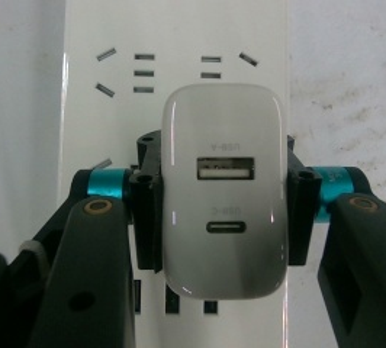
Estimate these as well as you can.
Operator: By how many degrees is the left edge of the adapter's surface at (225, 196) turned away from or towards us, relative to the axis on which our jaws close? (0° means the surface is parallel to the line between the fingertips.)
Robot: Away from us by 2 deg.
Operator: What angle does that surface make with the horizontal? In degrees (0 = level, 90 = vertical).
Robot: 3 deg.
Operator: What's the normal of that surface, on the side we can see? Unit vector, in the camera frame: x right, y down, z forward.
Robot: [0.00, -0.05, -1.00]
